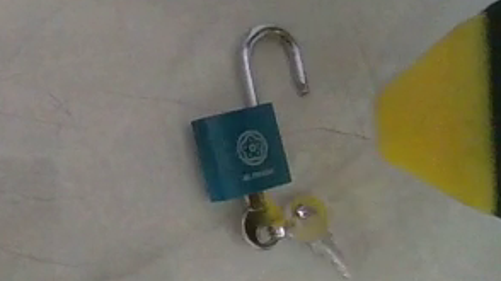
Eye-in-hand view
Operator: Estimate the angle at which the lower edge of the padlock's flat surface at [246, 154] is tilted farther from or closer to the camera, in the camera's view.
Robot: Closer to the camera by 7°.
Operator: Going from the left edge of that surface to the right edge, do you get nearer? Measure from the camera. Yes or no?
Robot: No.
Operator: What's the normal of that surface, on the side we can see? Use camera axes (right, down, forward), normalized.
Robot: [0.32, -0.13, -0.94]
